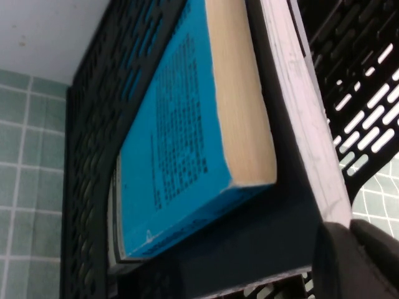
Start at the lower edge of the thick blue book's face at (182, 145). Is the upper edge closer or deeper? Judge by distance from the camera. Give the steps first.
Normal (right, down, forward): (-0.87, -0.12, -0.48)
Result: Deeper
